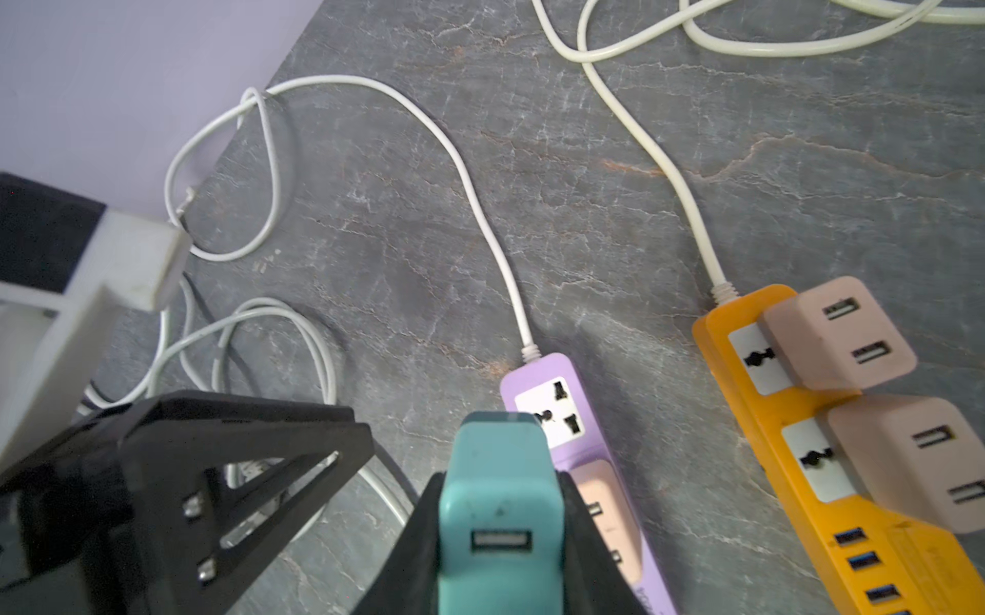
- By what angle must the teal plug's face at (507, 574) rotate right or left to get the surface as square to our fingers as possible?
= 0 deg
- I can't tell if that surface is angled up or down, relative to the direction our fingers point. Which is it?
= up
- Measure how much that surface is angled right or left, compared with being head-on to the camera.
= right by 2 deg
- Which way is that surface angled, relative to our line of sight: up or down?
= down
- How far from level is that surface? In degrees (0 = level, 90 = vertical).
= 25 deg
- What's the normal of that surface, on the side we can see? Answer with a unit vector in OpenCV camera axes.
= x=0.00, y=0.09, z=-1.00
